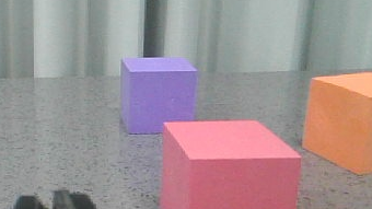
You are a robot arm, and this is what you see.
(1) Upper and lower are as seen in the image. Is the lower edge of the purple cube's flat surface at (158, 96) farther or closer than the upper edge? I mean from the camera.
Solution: farther
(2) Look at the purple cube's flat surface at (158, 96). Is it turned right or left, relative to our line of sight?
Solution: right
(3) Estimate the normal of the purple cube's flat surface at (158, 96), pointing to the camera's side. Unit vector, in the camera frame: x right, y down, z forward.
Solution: x=0.26, y=0.29, z=-0.92
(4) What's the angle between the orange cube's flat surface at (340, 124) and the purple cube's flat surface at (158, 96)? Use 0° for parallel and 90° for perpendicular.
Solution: 75 degrees
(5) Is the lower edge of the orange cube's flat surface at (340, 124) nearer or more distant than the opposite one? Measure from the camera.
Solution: more distant
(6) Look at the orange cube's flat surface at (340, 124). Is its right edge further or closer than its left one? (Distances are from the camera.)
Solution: closer
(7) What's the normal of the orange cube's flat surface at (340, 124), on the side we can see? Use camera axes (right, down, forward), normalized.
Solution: x=-0.87, y=0.11, z=-0.49
